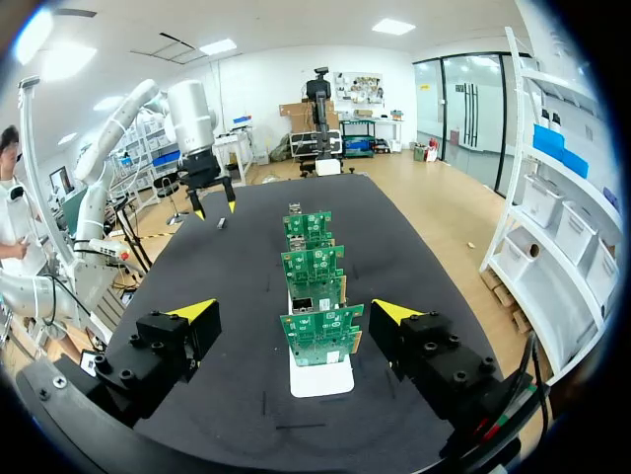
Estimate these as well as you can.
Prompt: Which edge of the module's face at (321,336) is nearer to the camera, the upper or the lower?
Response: upper

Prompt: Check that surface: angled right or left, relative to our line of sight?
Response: right

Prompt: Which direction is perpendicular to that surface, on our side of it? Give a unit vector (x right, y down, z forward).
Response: (0.10, 0.55, -0.83)

